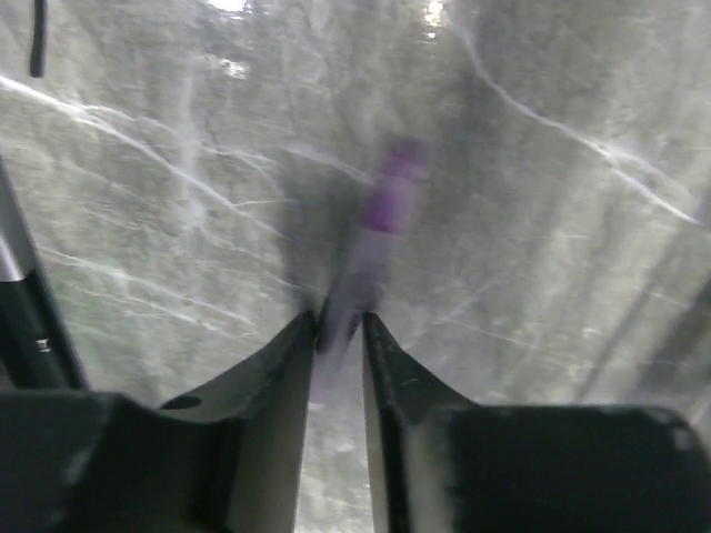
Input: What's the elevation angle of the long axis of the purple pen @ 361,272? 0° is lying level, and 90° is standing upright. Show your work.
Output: Ends: upper 414,138; lower 308,406
Axis, lower to upper (right, down, forward): x=0.31, y=-0.81, z=-0.50
Up: x=0.02, y=0.56, z=-0.83
Result: 1 degree
